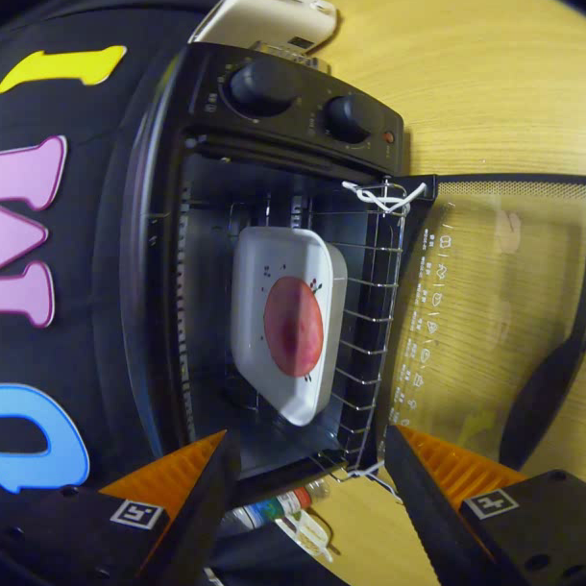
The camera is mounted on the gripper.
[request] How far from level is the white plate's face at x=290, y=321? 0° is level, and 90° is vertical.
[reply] 4°
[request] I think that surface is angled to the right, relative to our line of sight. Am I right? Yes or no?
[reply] no
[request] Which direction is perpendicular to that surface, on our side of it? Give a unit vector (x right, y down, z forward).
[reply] x=-0.82, y=0.07, z=-0.58
